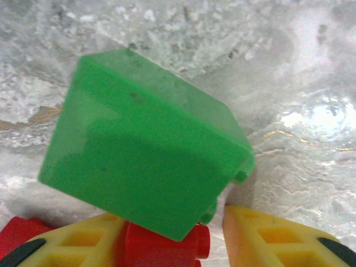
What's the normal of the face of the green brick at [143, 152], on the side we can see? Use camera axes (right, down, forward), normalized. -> x=-0.04, y=0.38, z=-0.92
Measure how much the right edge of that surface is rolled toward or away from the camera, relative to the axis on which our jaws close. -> Toward the camera by 2°.
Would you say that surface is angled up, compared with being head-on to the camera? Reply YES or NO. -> NO
